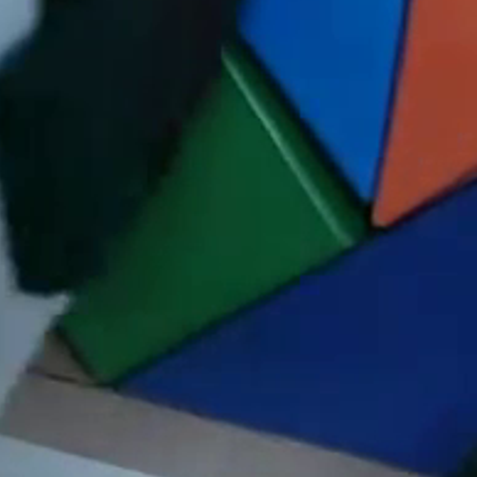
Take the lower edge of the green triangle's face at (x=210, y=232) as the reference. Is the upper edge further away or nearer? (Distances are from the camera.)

nearer

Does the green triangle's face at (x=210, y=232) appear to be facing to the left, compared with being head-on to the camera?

yes

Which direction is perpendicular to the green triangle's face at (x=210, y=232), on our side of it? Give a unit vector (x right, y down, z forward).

x=-0.46, y=0.26, z=-0.85

